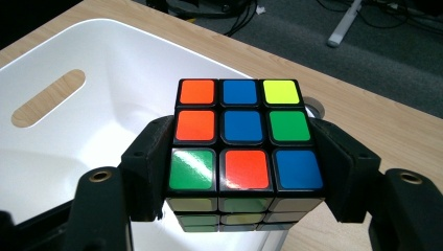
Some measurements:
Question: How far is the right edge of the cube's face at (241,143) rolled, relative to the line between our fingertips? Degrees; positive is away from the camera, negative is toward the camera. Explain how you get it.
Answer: Normal (right, down, forward): x=0.00, y=-0.55, z=-0.83
Line between the fingertips: x=1.00, y=0.01, z=0.01
Result: 0

